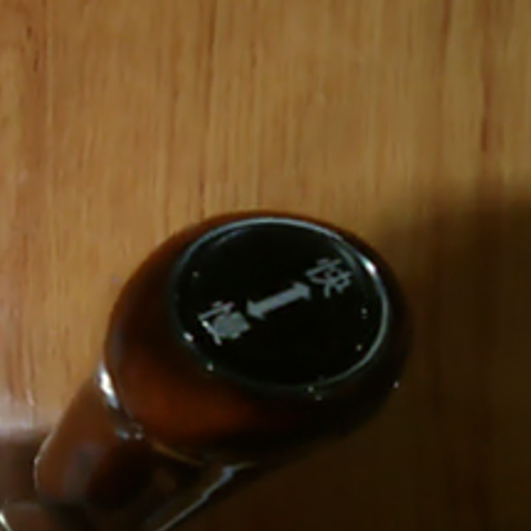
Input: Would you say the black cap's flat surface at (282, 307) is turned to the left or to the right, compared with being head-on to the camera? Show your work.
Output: Normal (right, down, forward): x=0.35, y=-0.53, z=-0.78
Result: to the right
